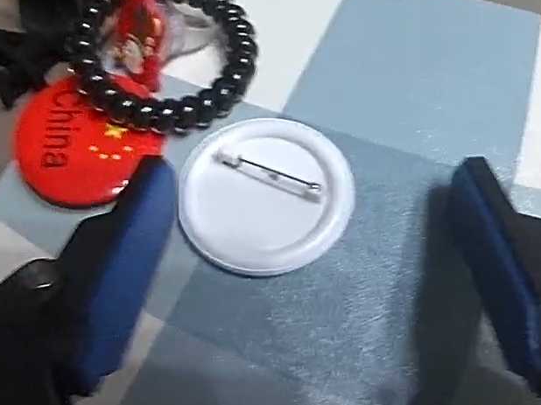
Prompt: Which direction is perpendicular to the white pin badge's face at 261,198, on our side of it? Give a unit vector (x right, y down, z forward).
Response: [-0.08, -0.44, -0.89]

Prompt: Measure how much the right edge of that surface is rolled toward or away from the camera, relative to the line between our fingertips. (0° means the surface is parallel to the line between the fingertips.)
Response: toward the camera by 1 degree

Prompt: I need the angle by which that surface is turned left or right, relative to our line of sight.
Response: left by 6 degrees

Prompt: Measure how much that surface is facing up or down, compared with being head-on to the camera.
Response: up by 27 degrees

